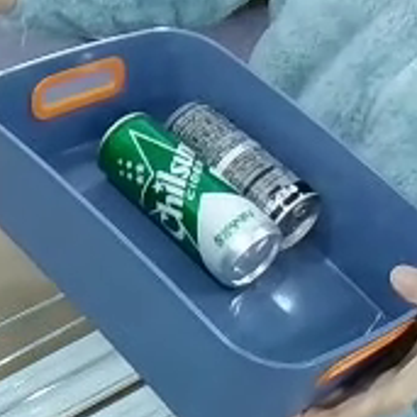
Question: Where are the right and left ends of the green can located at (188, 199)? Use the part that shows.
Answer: (264, 271) and (109, 130)

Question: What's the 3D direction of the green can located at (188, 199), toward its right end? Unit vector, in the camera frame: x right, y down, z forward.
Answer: (0.65, 0.60, -0.46)

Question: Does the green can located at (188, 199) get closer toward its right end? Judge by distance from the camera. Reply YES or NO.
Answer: YES

